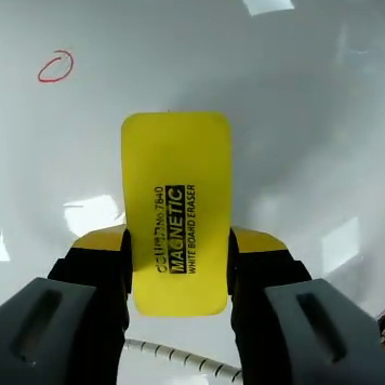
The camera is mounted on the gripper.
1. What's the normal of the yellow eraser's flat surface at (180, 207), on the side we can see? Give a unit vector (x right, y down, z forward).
(0.07, 0.08, -0.99)
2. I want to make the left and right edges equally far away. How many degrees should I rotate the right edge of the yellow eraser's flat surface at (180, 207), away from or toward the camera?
turn it toward the camera by 1 deg
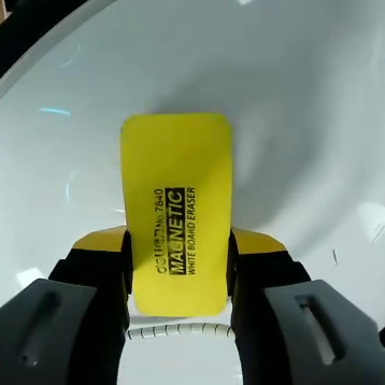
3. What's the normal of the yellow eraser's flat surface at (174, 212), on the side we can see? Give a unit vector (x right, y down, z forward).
(0.04, 0.23, -0.97)
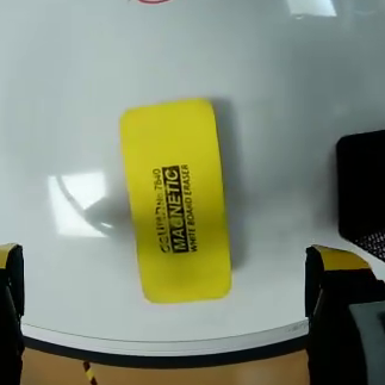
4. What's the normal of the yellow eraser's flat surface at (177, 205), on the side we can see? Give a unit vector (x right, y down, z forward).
(-0.03, 0.13, -0.99)
